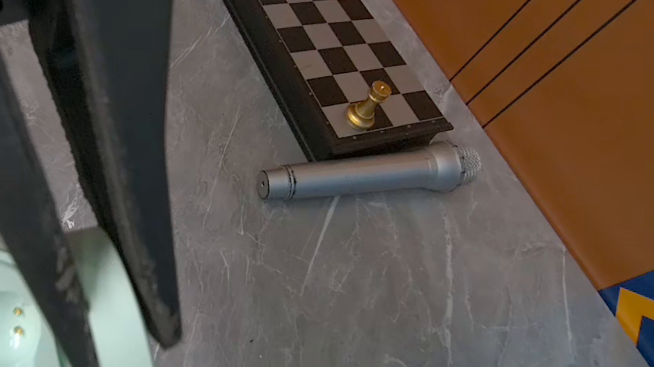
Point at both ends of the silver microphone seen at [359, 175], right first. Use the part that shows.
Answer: [480, 162] and [257, 186]
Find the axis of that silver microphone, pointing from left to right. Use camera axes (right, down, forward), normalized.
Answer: (0.85, -0.10, 0.52)
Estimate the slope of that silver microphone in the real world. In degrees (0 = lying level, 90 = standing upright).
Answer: 4 degrees.
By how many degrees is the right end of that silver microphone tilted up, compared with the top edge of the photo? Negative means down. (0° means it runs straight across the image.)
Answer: 6
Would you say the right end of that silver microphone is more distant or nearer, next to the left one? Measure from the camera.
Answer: More distant.
